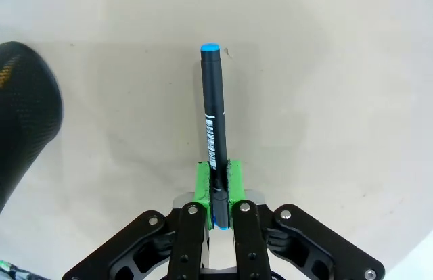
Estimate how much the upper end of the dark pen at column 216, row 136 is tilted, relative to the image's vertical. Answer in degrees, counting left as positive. 3
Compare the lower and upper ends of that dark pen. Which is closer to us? The upper end
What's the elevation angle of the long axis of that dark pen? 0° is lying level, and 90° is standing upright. 6 deg
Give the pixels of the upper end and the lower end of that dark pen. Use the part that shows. column 211, row 43 and column 221, row 229
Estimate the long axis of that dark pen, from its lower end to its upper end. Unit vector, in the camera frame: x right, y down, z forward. [-0.05, -0.87, -0.48]
